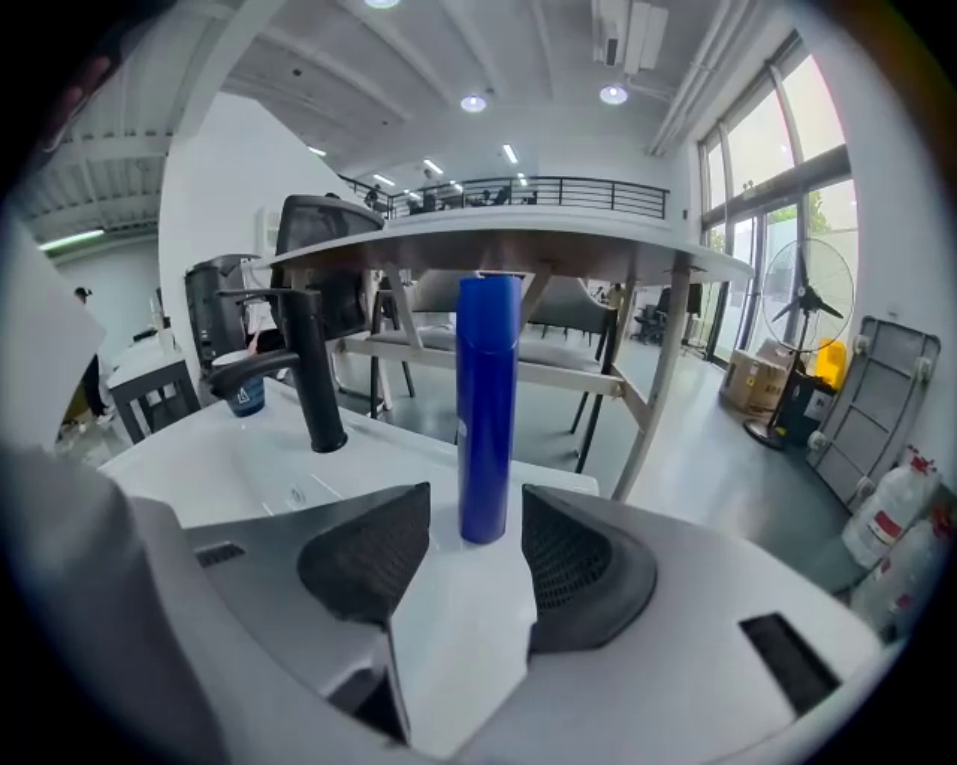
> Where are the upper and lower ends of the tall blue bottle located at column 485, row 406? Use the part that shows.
column 488, row 274 and column 481, row 544
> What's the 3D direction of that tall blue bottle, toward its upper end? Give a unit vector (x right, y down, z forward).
[0.01, -0.94, -0.34]
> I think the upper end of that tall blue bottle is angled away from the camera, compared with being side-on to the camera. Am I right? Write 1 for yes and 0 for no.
0
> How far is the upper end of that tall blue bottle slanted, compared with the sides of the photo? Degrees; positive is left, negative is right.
-2
